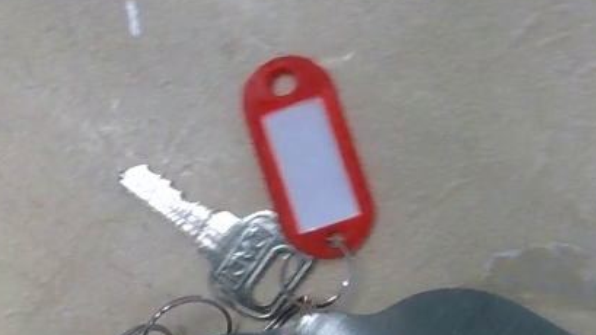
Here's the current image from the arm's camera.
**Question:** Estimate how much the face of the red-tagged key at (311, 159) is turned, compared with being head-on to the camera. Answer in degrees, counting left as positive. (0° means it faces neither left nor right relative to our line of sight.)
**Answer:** 3

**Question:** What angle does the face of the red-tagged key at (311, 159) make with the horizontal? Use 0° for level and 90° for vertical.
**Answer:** 2 degrees.

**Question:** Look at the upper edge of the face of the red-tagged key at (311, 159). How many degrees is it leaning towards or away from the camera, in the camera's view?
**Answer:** 9 degrees away.

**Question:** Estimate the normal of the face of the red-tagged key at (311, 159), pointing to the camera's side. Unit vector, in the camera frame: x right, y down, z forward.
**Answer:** (-0.06, -0.14, -0.99)

